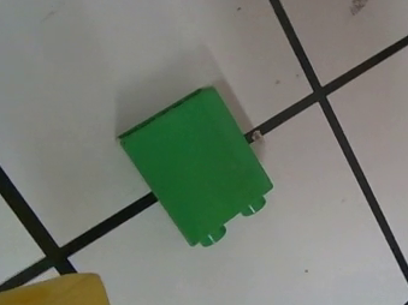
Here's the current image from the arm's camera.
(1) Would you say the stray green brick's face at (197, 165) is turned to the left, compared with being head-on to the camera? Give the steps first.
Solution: Normal (right, down, forward): (0.17, 0.08, -0.98)
Result: No.
